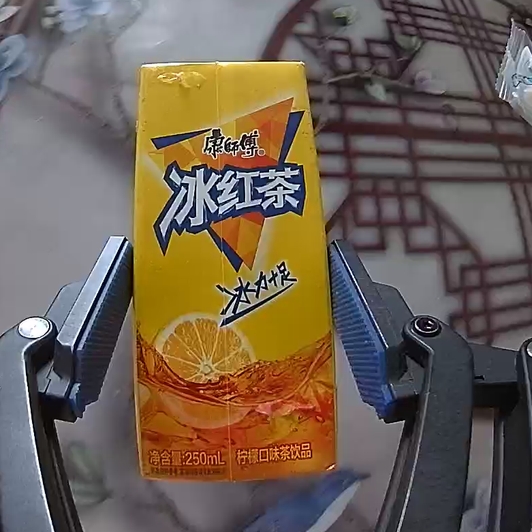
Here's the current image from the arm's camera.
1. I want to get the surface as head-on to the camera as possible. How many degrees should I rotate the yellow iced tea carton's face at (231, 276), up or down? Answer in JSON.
{"turn": "down", "degrees": 4}
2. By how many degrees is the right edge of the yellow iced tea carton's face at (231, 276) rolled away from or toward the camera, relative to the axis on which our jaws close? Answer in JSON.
{"direction": "none", "degrees": 0}
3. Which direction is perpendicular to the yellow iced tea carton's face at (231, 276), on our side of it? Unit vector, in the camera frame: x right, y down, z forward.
[0.11, -0.10, -0.99]
